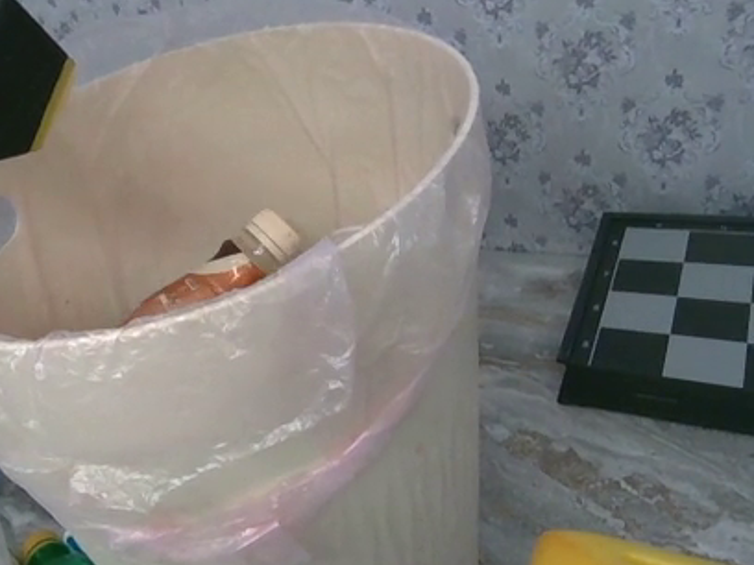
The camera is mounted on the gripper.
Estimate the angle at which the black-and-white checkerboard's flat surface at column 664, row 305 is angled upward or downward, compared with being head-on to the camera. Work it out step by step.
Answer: Normal (right, down, forward): x=-0.15, y=-0.78, z=-0.61
Result: 50 deg upward.
